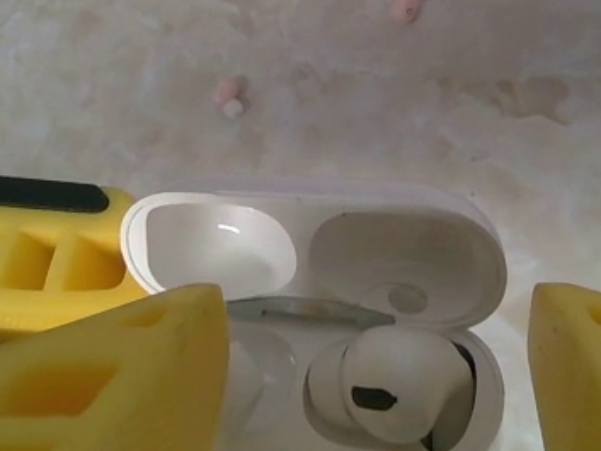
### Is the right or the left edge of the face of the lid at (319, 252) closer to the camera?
Right

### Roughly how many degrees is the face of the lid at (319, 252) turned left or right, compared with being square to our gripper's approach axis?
Left by 12 degrees

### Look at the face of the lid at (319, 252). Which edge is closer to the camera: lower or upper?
Upper

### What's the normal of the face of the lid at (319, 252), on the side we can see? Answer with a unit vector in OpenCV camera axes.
(-0.29, 0.54, -0.79)

